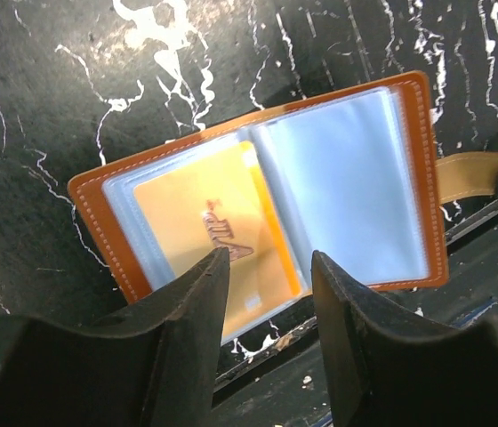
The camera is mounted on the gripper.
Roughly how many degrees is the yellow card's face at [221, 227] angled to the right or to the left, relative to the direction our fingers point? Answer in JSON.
{"direction": "right", "degrees": 23}
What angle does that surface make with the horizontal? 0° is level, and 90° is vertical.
2°
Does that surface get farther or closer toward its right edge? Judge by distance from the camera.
farther
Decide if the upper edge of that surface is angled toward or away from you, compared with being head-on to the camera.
toward
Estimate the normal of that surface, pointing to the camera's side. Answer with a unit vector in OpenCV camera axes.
x=0.27, y=0.27, z=-0.92
